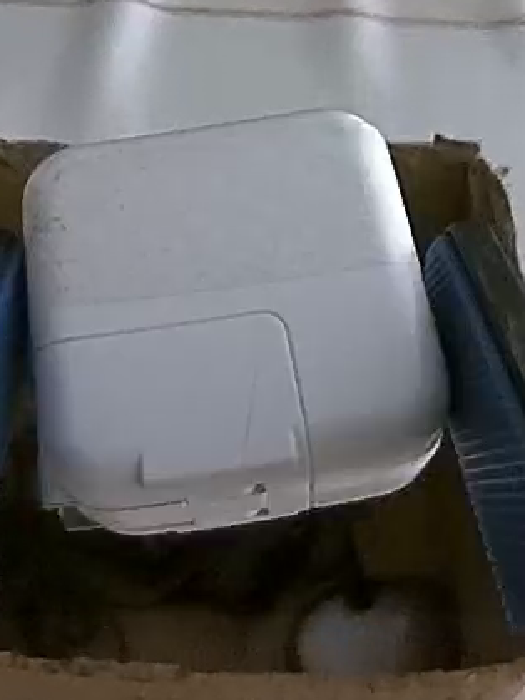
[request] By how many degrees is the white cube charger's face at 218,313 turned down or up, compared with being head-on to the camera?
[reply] up by 21 deg
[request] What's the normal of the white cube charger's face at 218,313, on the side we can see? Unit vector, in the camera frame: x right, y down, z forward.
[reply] [0.00, -0.33, -0.95]
